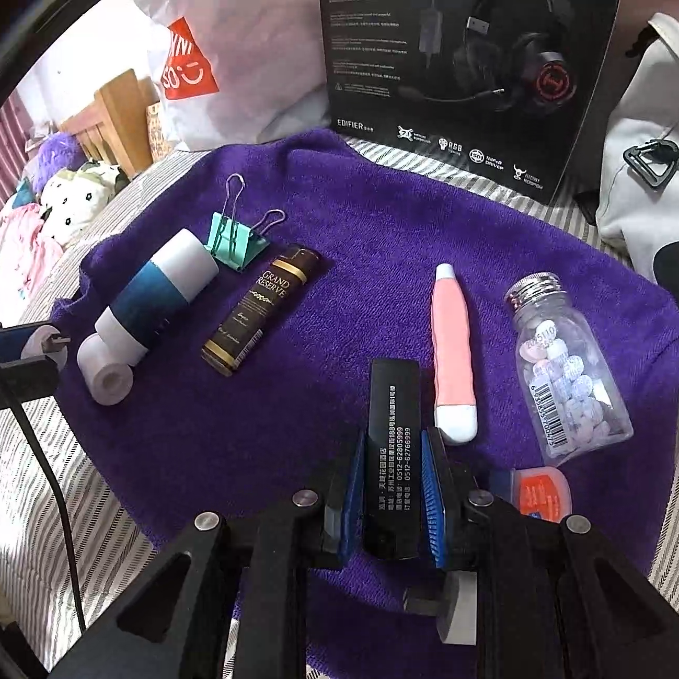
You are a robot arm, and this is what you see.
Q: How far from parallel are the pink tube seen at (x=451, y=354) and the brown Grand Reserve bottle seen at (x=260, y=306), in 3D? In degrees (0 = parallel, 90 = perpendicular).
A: 26°
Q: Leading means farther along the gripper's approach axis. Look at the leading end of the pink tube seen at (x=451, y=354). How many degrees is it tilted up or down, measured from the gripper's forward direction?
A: up by 48°
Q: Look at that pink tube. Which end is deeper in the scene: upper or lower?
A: upper
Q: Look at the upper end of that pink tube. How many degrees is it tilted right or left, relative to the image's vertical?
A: left by 5°
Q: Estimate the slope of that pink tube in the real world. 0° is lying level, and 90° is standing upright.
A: 2°
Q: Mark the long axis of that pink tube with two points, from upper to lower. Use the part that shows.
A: (x=442, y=263) and (x=458, y=444)
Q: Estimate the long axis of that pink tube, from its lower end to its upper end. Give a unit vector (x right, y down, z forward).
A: (0.09, -0.86, 0.50)
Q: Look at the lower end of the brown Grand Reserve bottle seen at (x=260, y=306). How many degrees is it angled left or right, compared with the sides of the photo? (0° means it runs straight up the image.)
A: left by 37°
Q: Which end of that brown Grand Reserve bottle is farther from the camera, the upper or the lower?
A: upper
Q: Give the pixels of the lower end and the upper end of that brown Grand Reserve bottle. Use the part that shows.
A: (x=215, y=370) and (x=309, y=245)
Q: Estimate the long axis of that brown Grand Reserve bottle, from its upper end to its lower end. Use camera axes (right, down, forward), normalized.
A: (-0.51, 0.79, -0.34)
